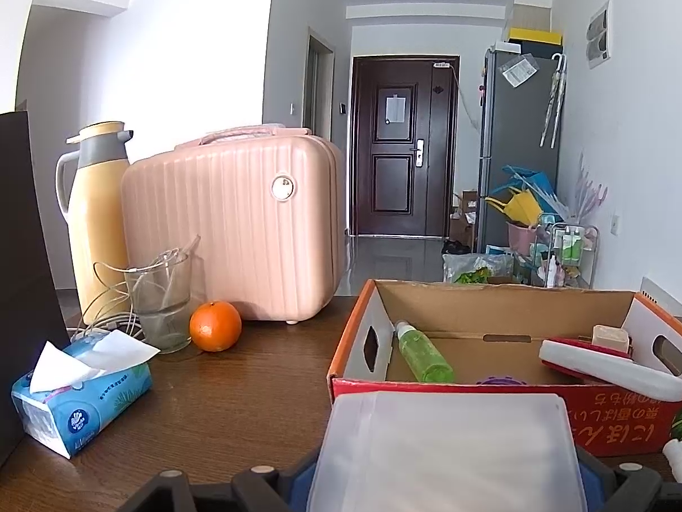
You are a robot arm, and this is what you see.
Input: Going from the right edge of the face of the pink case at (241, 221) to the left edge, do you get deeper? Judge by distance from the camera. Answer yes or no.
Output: yes
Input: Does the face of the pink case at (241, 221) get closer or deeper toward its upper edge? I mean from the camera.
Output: closer
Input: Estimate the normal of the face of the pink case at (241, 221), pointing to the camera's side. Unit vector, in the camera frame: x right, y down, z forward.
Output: x=-0.19, y=0.24, z=-0.95
